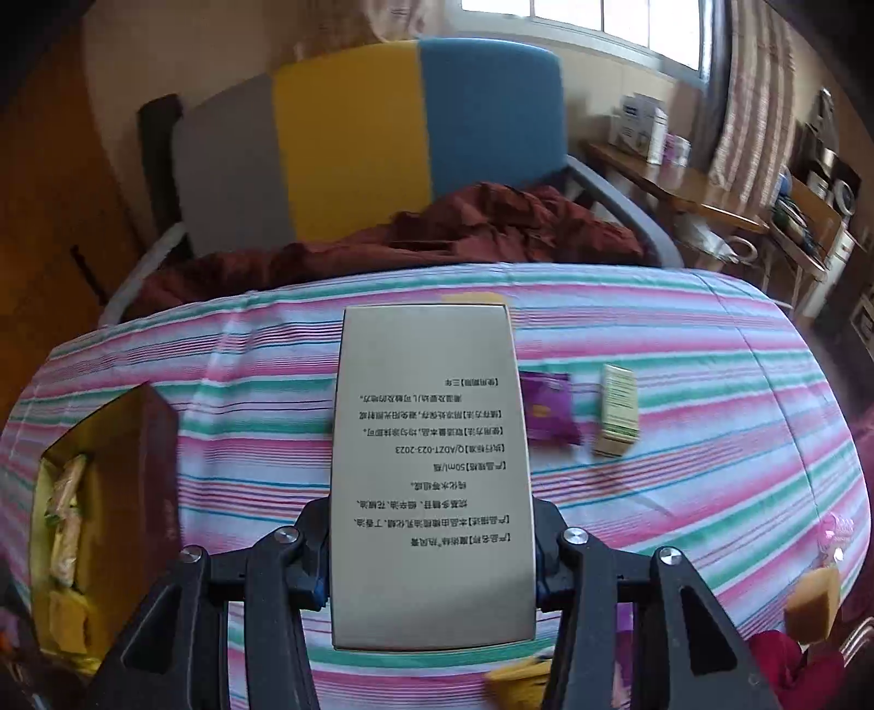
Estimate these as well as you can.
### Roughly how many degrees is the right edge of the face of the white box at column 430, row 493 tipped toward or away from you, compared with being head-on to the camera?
away from me by 1 deg

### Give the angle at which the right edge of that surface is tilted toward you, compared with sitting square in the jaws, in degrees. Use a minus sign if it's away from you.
-1

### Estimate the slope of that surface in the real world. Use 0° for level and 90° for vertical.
13 deg

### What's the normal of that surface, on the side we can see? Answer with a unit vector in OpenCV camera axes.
x=0.04, y=-0.48, z=-0.88

